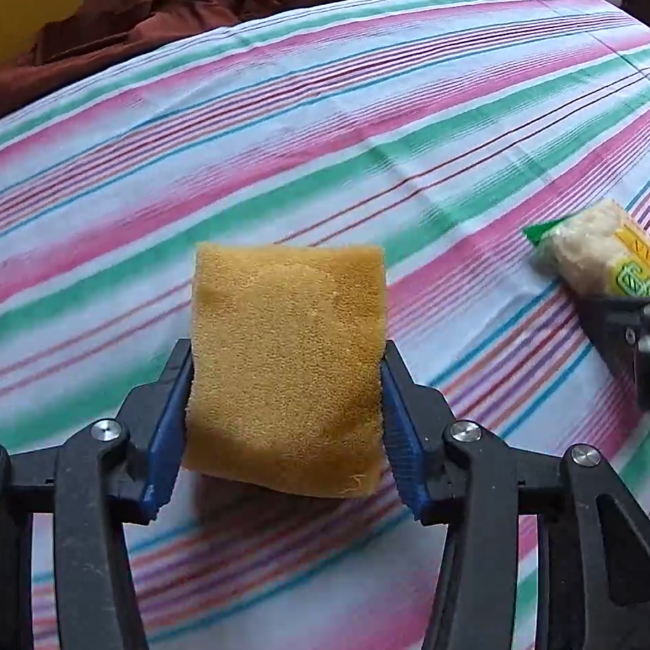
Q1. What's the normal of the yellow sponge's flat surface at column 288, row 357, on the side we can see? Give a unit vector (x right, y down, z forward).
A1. x=0.10, y=-0.21, z=-0.97

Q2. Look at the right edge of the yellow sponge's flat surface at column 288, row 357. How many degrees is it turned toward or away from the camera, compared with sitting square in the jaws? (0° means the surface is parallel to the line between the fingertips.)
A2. 0 deg.

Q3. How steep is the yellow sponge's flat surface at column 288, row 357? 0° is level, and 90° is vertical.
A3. 13 deg.

